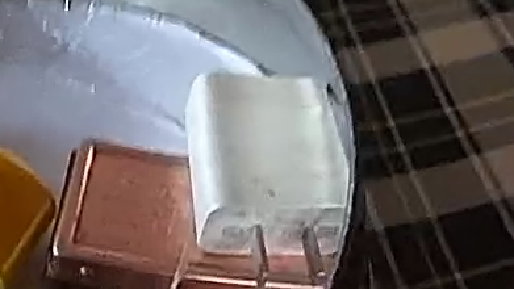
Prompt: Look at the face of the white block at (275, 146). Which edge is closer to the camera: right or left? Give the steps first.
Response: Normal (right, down, forward): [0.17, -0.64, -0.75]
Result: Left

